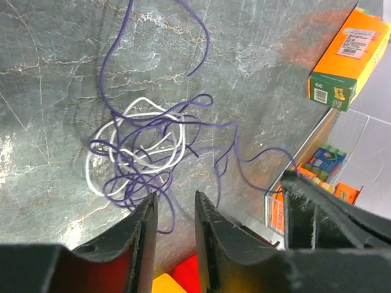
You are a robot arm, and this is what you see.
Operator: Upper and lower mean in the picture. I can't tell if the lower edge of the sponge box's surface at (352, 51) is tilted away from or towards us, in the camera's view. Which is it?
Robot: towards
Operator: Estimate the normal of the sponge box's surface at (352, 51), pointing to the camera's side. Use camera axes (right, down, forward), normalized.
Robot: x=-0.39, y=-0.39, z=-0.83
